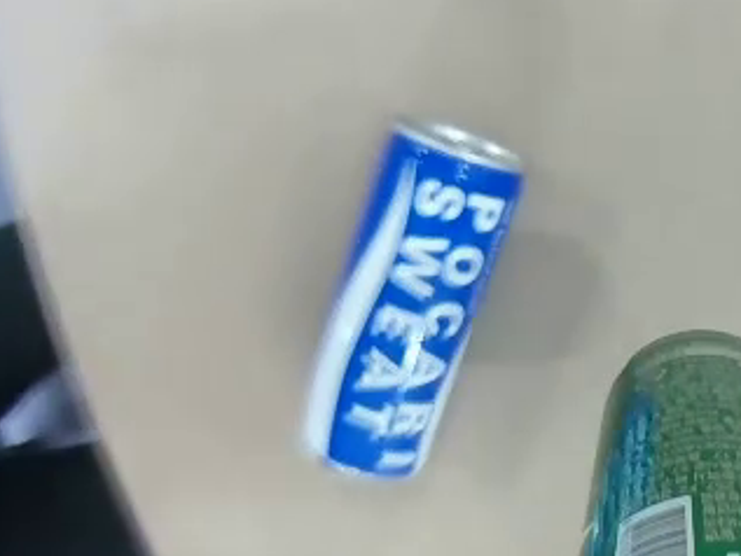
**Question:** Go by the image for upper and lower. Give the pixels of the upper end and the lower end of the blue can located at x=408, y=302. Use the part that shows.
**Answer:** x=462, y=131 and x=360, y=474

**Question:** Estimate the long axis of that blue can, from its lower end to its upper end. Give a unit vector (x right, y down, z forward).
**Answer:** [0.26, -0.91, -0.33]

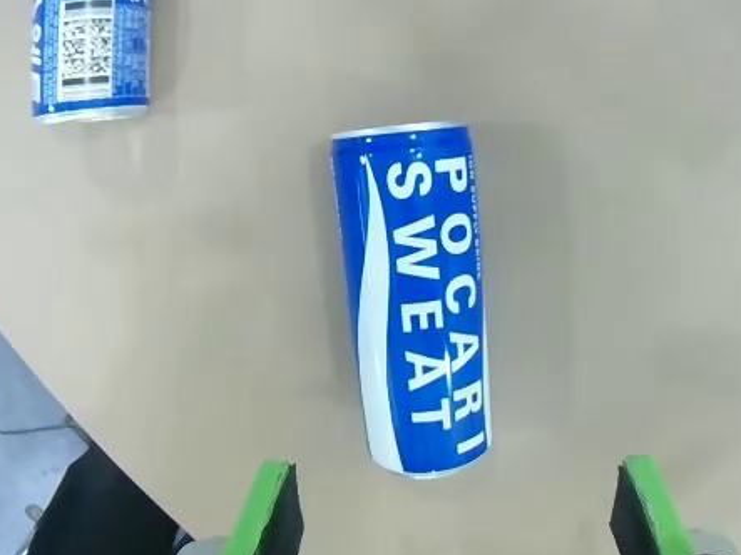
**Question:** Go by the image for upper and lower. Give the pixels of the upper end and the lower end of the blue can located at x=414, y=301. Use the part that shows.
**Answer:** x=393, y=126 and x=434, y=475

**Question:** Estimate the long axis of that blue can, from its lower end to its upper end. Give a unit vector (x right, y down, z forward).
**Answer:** [-0.13, -0.97, -0.22]

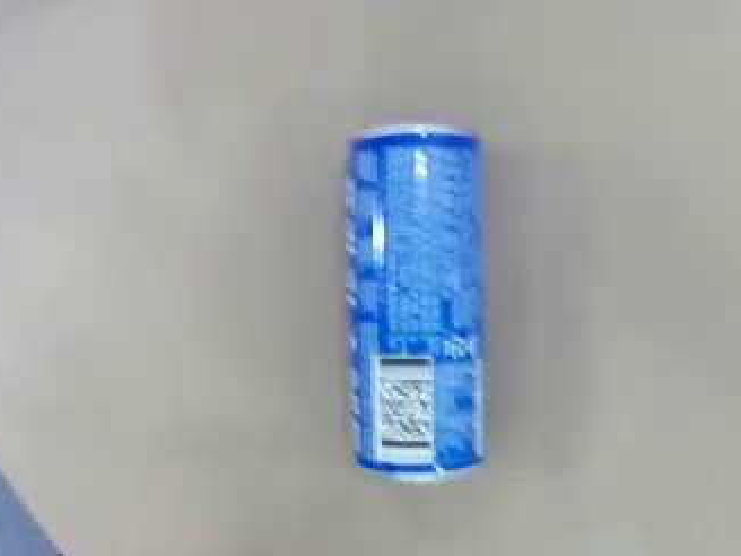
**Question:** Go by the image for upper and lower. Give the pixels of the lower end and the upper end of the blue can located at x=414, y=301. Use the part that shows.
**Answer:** x=417, y=478 and x=416, y=125

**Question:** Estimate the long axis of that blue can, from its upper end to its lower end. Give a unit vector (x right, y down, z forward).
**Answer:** [0.02, 1.00, -0.02]

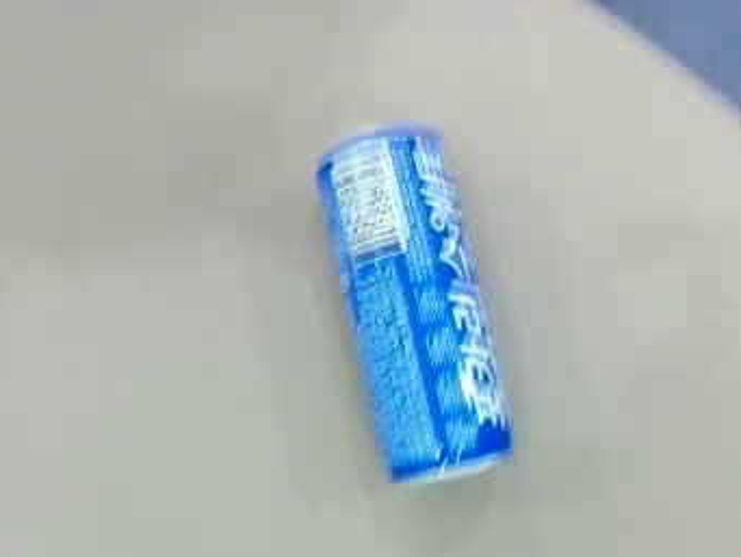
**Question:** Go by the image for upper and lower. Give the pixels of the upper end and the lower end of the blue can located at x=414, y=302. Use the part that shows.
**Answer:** x=367, y=130 and x=458, y=476

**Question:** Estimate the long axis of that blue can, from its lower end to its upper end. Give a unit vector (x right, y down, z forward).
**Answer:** [-0.24, -0.95, 0.20]

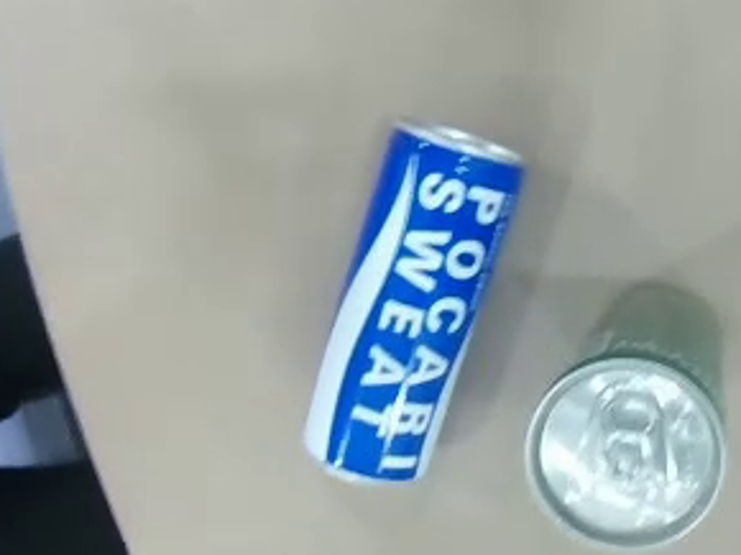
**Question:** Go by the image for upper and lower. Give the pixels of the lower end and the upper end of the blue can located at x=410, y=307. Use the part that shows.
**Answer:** x=363, y=483 and x=461, y=131

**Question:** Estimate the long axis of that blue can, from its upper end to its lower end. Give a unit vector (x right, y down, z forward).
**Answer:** [-0.25, 0.94, 0.23]

